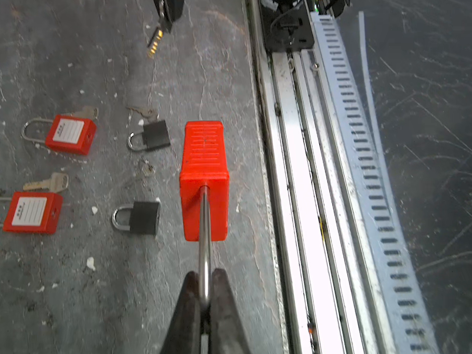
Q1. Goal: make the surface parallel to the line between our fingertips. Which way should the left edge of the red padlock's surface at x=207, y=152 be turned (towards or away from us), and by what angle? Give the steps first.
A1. Normal (right, down, forward): [0.04, -0.77, -0.63]
Line between the fingertips: [0.99, -0.01, 0.13]
Result: Turn it 2° towards us

